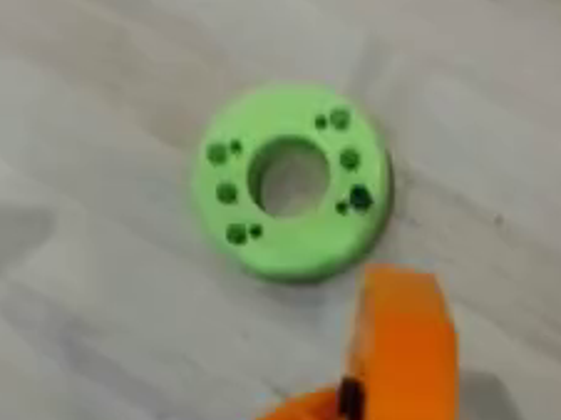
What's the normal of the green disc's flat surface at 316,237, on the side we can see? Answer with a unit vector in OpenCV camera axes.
x=-0.20, y=-0.29, z=-0.94
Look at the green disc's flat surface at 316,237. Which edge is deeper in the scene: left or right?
The left edge
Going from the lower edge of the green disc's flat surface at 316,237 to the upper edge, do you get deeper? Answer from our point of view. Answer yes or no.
Yes
